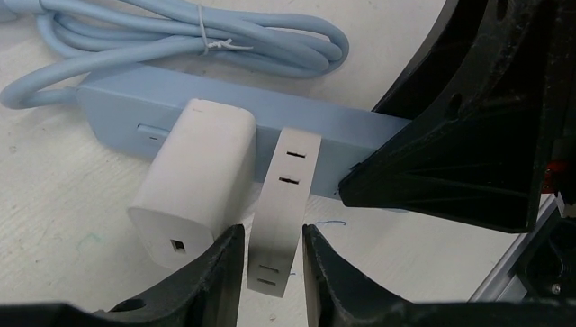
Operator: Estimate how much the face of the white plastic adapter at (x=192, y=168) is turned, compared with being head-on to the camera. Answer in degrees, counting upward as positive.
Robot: 35
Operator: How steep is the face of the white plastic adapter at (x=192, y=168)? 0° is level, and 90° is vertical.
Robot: 34°.
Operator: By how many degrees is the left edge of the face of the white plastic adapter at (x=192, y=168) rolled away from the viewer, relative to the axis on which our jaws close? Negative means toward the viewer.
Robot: -8
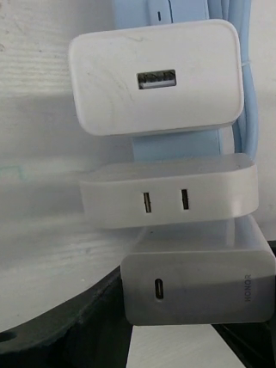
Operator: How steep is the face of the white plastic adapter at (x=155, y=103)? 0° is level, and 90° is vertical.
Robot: 30°.
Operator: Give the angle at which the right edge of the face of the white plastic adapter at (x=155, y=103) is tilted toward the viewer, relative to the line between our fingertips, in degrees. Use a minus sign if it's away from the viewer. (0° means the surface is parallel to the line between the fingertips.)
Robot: -4
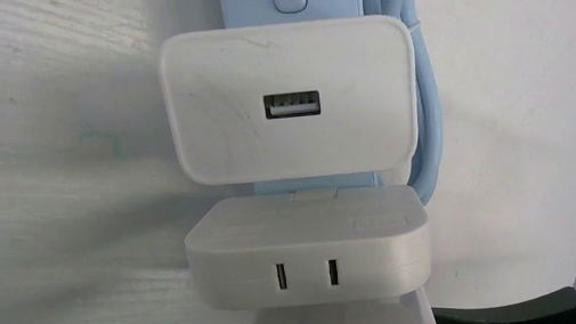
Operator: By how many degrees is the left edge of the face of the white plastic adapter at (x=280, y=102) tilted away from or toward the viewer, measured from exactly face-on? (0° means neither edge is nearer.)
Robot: 8° away.
